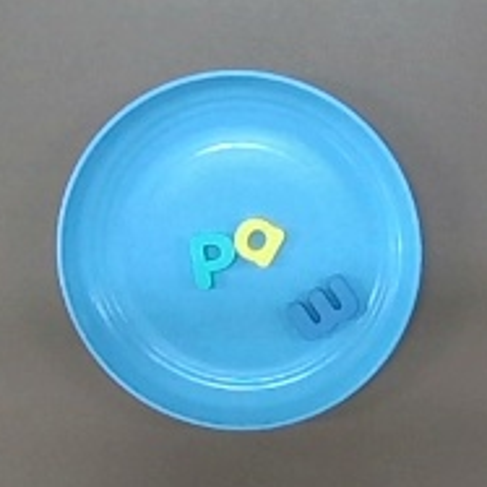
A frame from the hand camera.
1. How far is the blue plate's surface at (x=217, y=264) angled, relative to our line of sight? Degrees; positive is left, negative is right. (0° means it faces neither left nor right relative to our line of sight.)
5
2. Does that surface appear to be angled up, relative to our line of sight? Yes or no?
no
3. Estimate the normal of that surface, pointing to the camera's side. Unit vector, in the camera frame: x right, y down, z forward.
[-0.07, 0.12, -0.99]
